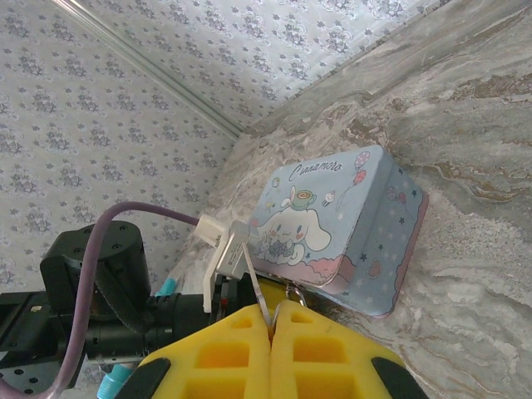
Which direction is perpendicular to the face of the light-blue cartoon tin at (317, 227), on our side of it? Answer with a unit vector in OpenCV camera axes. (-0.75, -0.51, -0.43)
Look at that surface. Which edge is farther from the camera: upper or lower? Upper
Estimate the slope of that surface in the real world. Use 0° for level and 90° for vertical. 1°
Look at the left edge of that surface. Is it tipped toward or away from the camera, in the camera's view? Away
